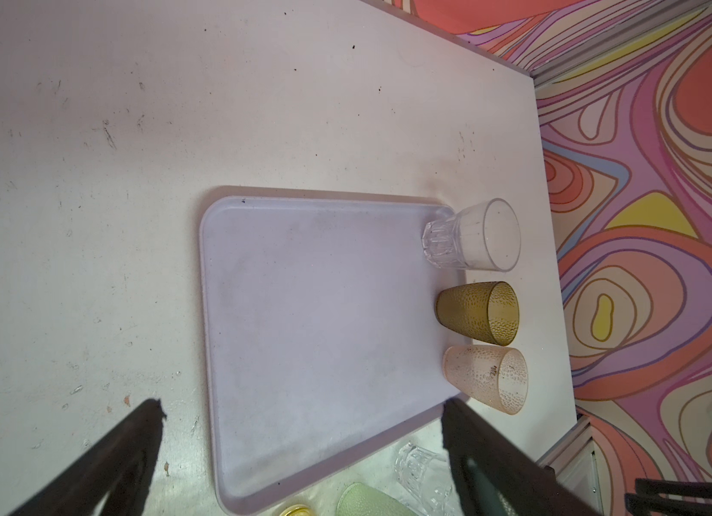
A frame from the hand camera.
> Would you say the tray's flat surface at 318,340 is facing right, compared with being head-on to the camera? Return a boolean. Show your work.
Normal (right, down, forward): [0.65, -0.06, -0.76]
Result: true
